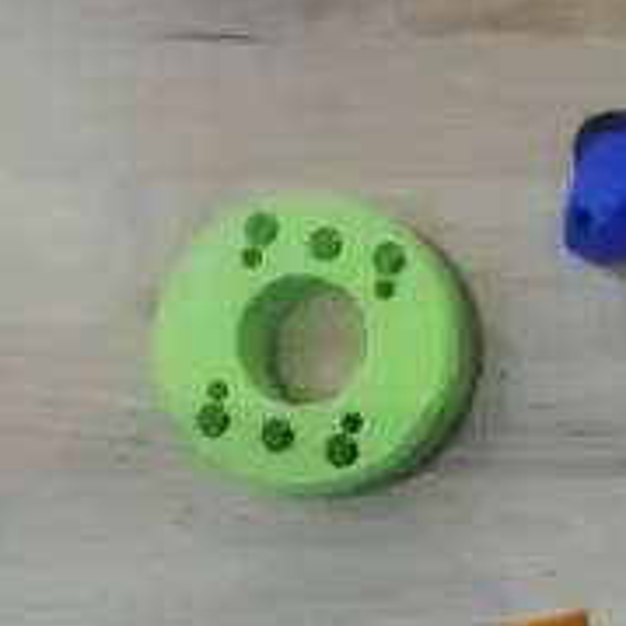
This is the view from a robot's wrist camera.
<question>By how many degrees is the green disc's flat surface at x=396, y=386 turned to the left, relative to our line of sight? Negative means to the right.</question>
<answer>21</answer>
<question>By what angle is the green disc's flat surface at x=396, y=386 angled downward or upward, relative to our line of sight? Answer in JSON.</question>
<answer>{"direction": "up", "degrees": 11}</answer>
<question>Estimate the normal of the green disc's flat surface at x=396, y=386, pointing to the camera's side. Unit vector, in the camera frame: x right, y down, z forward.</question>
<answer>[-0.41, -0.22, -0.89]</answer>
